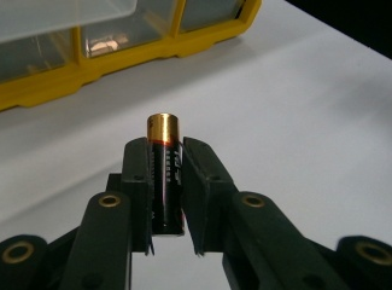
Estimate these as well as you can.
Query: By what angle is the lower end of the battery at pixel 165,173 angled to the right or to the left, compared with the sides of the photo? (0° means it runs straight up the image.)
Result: 2 degrees right
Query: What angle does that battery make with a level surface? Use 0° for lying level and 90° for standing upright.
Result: 25 degrees
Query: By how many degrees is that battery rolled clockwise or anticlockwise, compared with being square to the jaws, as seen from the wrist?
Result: 1 degree anticlockwise
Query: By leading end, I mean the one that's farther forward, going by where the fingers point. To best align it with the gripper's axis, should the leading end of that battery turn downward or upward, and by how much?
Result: turn it 61 degrees down
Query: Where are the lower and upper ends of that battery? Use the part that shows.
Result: 167,235 and 163,113
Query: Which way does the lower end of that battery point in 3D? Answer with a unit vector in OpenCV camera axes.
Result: (0.05, 0.98, -0.19)
